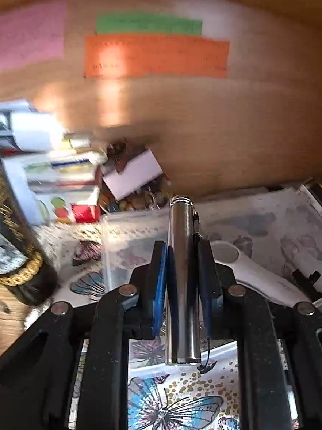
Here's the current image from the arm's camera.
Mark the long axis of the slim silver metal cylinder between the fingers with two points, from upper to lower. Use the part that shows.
(180, 196) and (184, 364)
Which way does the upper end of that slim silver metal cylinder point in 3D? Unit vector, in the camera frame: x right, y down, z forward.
x=0.05, y=-0.70, z=0.71
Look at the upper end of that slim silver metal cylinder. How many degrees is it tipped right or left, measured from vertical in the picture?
1° left
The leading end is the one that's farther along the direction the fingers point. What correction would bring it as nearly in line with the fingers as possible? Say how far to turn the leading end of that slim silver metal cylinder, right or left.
turn it 1° right
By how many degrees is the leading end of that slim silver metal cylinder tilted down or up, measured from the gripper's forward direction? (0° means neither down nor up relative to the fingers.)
23° up
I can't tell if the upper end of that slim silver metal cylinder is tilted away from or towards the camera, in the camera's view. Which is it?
away from the camera
